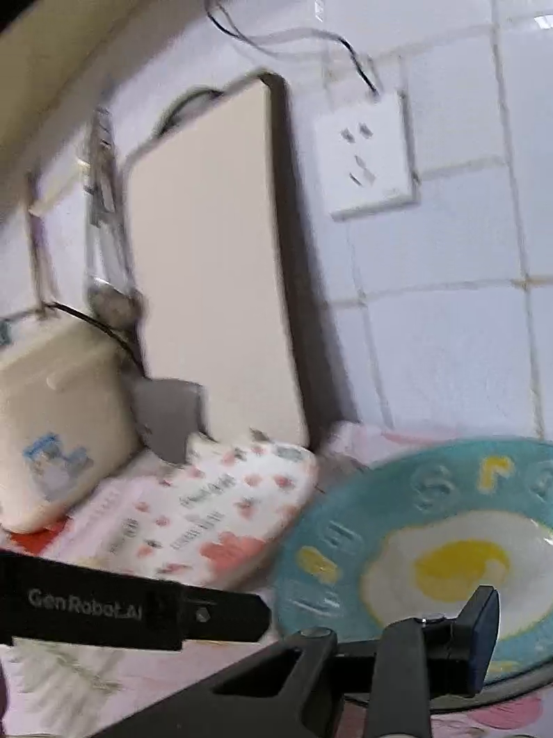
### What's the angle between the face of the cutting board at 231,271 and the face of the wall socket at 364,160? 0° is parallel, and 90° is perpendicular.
8°

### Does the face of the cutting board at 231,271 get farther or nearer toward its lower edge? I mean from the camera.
Farther

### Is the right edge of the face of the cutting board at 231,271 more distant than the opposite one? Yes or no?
No

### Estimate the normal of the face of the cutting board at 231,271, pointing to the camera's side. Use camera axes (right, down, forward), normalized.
[-0.69, 0.24, -0.68]

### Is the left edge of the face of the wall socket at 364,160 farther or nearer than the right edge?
Farther

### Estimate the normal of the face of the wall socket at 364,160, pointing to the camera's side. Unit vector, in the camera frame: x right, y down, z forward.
[-0.65, 0.37, -0.67]

